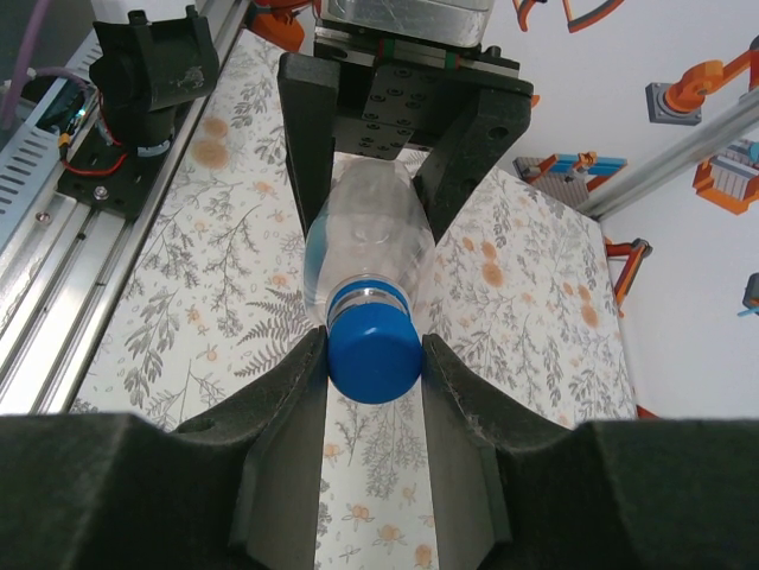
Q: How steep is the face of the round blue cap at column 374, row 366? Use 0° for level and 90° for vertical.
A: 58°.
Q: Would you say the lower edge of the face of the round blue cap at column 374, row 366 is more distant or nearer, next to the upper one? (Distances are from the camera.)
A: More distant.
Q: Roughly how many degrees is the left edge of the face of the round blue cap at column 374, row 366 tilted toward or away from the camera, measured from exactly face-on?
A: Toward the camera by 4°.
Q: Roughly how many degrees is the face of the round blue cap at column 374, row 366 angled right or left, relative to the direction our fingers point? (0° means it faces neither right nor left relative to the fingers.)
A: Right by 4°.
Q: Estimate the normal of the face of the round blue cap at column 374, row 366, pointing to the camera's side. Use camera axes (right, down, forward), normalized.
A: [0.06, 0.45, -0.89]
